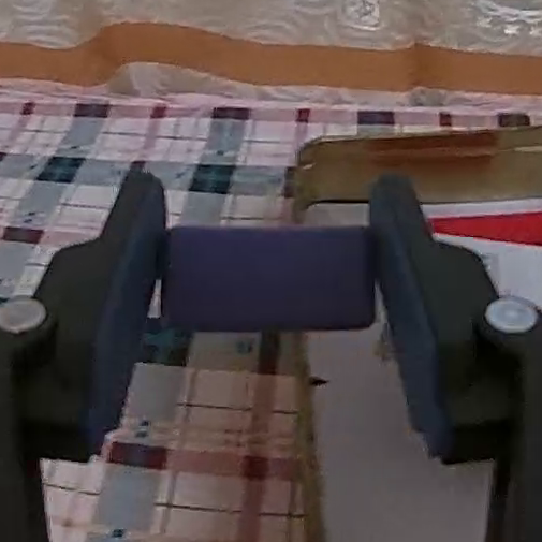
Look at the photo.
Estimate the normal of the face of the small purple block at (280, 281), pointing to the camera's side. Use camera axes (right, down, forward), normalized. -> x=0.05, y=0.14, z=-0.99
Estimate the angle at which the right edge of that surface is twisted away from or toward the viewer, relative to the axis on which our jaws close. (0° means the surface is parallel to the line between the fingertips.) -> 2 deg away from the viewer
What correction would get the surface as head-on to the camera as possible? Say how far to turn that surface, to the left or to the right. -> Turn it 4 deg to the left
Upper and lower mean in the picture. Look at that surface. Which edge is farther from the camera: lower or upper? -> The lower edge
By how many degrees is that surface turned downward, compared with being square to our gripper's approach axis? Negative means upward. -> -29
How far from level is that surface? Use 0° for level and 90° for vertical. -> 50 deg
